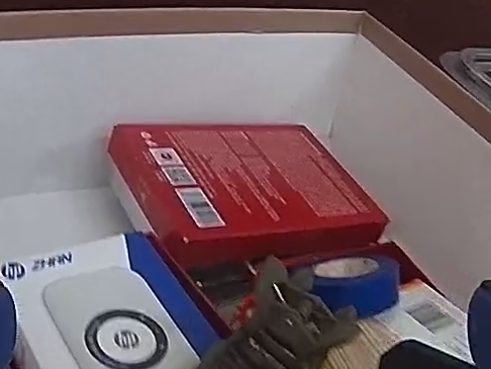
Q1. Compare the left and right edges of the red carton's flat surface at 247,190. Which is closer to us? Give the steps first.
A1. Normal (right, down, forward): (0.31, -0.78, -0.54)
Result: Left.

